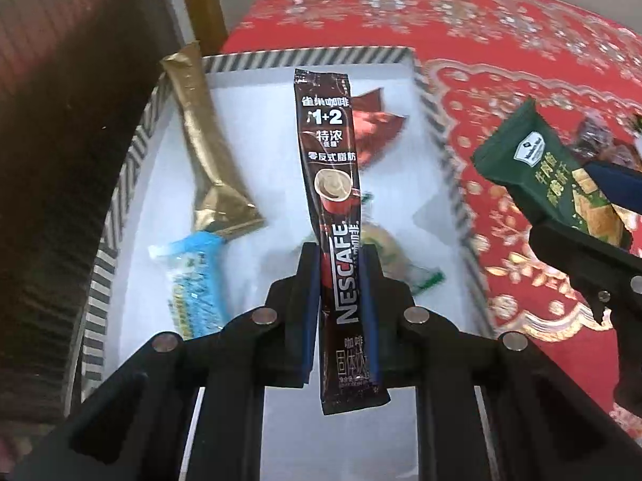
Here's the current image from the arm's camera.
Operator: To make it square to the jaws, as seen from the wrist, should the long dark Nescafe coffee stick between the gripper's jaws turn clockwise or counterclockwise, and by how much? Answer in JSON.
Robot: {"turn": "CW", "degrees": 6}
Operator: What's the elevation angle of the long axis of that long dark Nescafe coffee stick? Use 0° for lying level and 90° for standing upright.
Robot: 12 deg
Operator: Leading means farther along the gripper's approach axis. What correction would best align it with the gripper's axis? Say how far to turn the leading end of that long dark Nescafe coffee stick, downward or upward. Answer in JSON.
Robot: {"turn": "down", "degrees": 51}
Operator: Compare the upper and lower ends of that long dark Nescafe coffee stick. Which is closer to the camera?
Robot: the lower end
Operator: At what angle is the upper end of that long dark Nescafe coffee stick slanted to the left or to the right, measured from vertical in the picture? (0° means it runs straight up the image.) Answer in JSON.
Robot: {"direction": "left", "degrees": 5}
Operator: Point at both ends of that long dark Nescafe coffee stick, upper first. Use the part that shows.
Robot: column 321, row 67 and column 350, row 412
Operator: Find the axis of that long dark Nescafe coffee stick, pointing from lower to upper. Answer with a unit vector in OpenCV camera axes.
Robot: x=-0.07, y=-0.98, z=0.18
